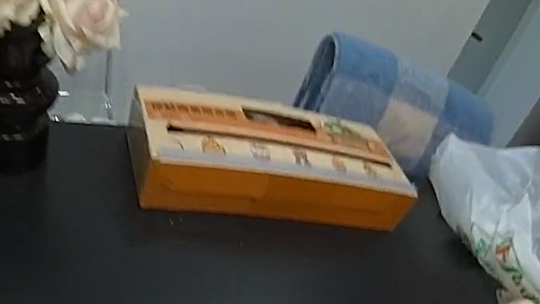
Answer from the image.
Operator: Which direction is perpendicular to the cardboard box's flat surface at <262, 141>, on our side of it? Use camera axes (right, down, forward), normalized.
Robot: (0.37, -0.76, -0.53)
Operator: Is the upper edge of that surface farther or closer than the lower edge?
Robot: farther
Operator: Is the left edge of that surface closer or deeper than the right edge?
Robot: closer
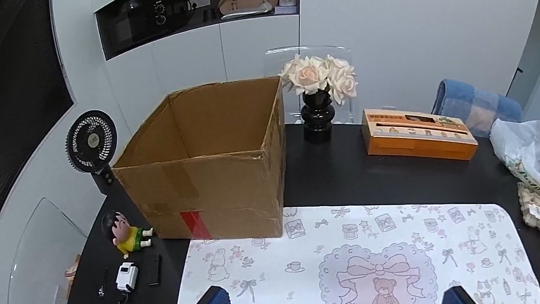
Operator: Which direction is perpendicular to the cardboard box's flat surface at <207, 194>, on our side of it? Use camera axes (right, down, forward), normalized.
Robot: (-0.08, 0.64, -0.76)
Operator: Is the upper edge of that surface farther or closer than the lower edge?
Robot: closer
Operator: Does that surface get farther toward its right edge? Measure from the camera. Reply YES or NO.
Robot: NO
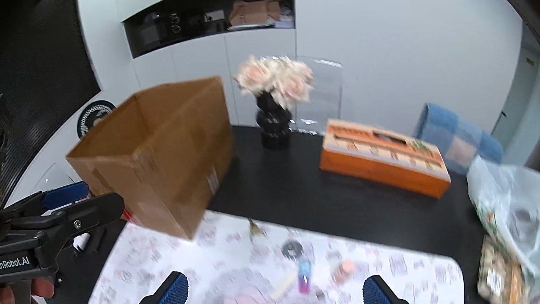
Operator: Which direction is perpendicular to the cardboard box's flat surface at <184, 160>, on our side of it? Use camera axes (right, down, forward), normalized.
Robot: (0.96, 0.12, -0.27)
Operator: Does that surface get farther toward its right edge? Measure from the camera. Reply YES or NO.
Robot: YES
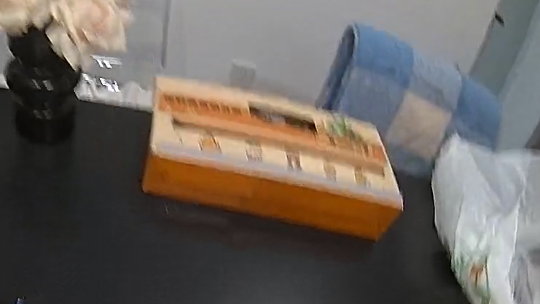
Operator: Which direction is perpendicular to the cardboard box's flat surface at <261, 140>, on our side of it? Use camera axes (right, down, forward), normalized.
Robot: (0.35, -0.69, -0.63)
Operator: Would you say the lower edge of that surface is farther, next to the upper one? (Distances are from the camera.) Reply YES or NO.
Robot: NO
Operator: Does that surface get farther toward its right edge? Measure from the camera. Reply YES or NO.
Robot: YES
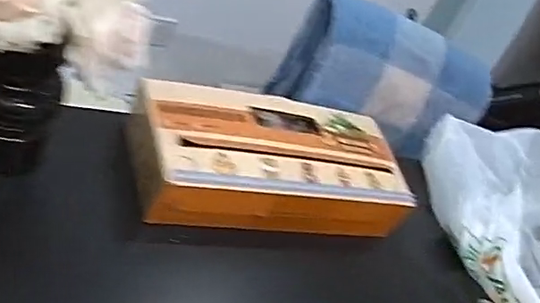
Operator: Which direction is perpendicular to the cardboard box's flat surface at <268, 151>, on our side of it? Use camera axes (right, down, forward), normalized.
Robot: (0.47, -0.64, -0.61)
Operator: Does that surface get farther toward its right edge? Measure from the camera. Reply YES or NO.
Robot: YES
